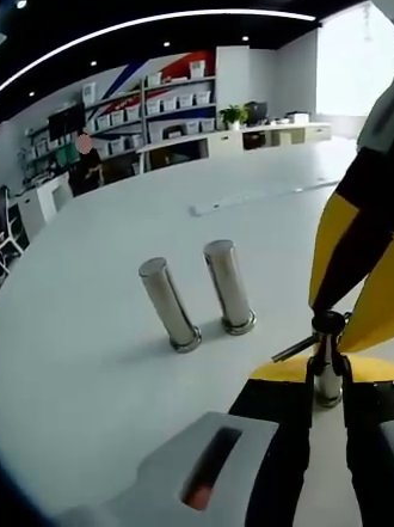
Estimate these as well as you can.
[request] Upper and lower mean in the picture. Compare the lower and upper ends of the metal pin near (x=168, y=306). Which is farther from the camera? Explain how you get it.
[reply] Ends: lower (x=192, y=350); upper (x=149, y=260)
Axis, upper to lower (right, down, forward): x=0.26, y=0.83, z=0.50
Result: The lower end.
